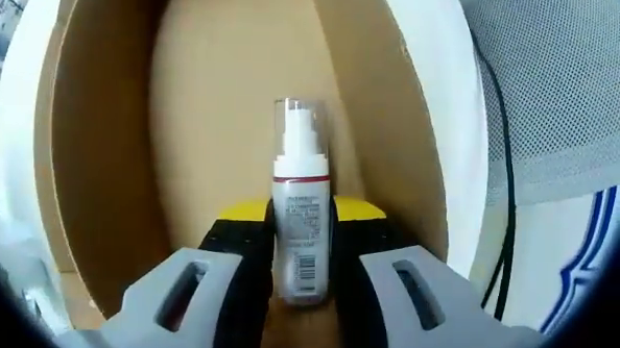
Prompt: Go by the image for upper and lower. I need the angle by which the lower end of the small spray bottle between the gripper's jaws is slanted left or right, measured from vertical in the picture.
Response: 2° right

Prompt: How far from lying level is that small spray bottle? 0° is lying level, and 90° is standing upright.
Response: 1°

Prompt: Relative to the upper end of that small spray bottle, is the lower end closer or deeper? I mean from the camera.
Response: deeper

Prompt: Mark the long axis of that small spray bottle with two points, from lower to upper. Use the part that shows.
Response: x=306, y=305 and x=298, y=97

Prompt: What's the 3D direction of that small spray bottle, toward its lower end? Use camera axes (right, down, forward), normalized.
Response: (0.04, 1.00, 0.07)

